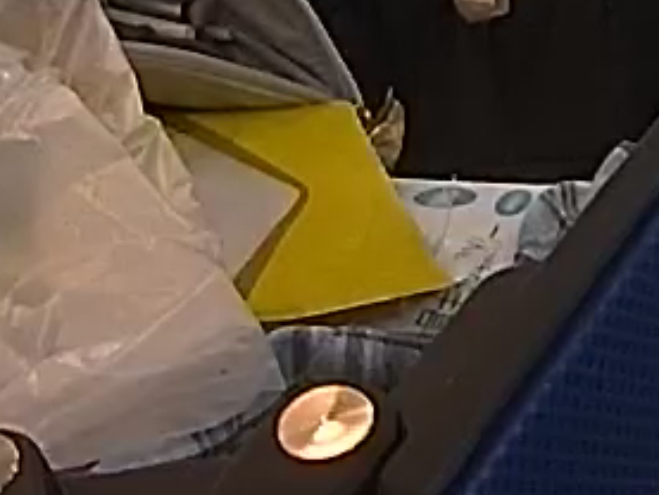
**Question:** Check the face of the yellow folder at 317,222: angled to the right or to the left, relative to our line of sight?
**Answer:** left

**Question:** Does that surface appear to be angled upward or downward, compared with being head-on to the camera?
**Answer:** up

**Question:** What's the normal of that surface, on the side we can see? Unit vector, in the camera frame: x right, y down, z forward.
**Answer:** (-0.10, -0.90, -0.43)

